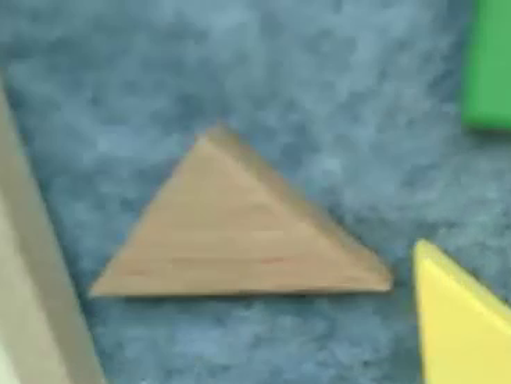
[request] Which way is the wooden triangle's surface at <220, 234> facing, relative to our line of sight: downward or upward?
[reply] Downward
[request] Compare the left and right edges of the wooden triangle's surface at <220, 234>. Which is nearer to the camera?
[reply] The right edge
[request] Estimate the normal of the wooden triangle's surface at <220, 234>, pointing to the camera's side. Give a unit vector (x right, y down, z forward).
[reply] (-0.27, 0.28, -0.92)
